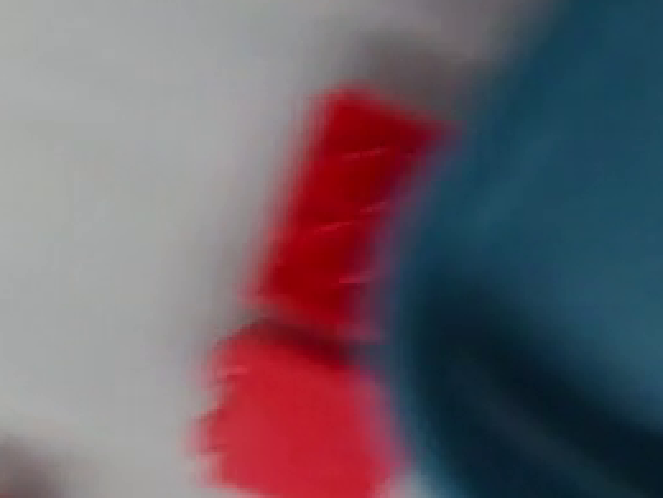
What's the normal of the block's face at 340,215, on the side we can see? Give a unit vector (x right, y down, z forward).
(-0.14, 0.02, -0.99)
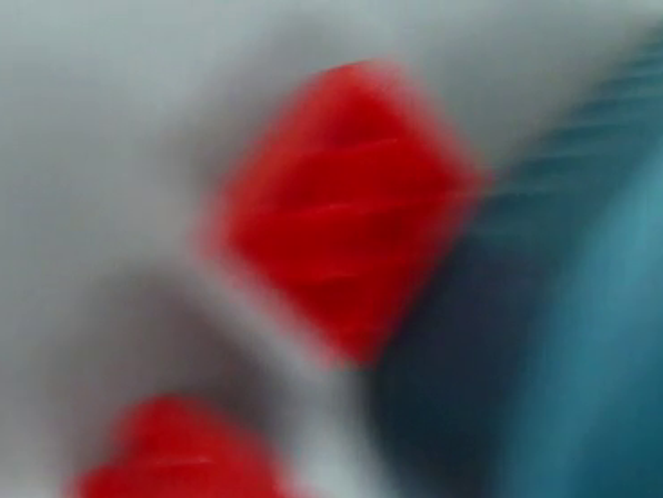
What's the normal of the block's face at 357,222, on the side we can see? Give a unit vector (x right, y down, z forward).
(0.48, 0.00, -0.88)
